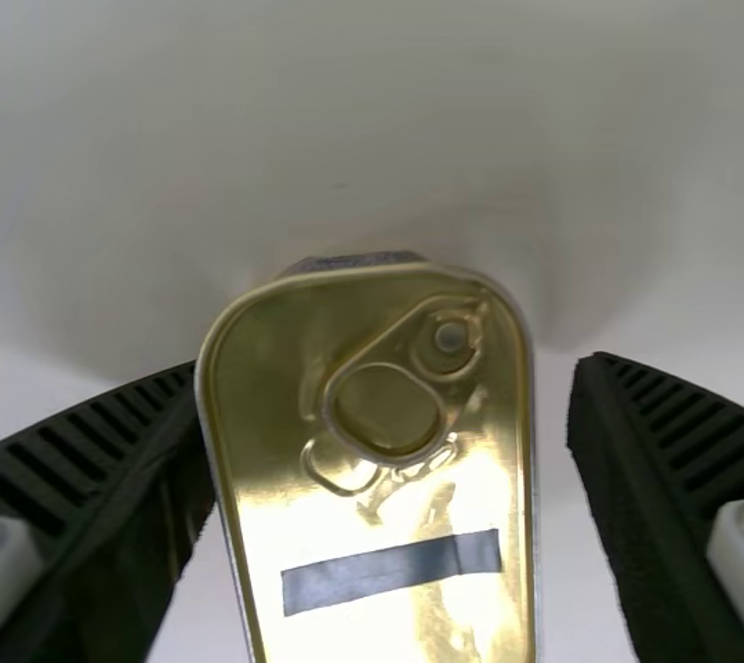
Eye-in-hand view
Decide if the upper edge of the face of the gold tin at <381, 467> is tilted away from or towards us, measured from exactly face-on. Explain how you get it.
Normal (right, down, forward): (0.00, 0.12, -0.99)
Result: Towards us

